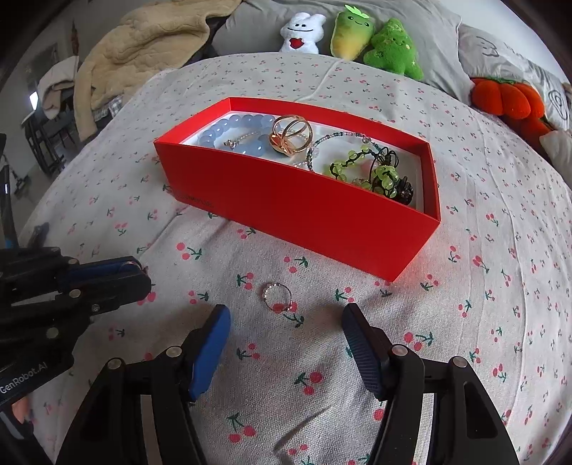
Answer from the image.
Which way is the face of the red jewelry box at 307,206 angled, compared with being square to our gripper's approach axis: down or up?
down
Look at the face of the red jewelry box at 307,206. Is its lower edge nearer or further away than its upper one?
further away
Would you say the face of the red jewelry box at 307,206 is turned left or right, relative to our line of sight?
left
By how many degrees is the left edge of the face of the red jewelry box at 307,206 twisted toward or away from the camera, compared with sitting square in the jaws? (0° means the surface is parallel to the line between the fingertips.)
away by 25 degrees
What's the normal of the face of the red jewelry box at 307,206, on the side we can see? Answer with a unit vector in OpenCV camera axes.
[-0.43, 0.69, -0.59]
